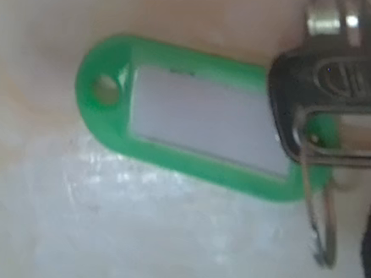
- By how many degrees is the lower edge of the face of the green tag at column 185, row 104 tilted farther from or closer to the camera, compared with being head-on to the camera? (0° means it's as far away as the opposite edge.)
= 28 degrees farther from the camera
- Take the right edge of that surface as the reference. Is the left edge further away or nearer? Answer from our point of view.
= further away
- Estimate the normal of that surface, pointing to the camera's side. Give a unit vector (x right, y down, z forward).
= (-0.27, 0.49, -0.83)
